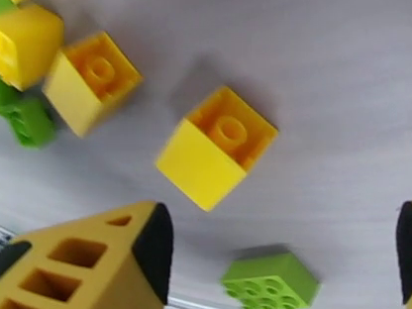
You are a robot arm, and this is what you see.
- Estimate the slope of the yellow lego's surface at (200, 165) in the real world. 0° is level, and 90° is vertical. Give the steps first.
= Normal (right, down, forward): [-0.53, 0.53, -0.67]
Up: [-0.52, 0.55, -0.65]
Result: 1°
